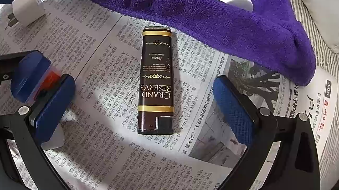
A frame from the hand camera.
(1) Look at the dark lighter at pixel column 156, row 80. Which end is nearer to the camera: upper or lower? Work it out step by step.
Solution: Ends: lower column 154, row 134; upper column 157, row 26
Axis, upper to lower (right, down, forward): [0.00, 0.99, -0.16]
Result: lower
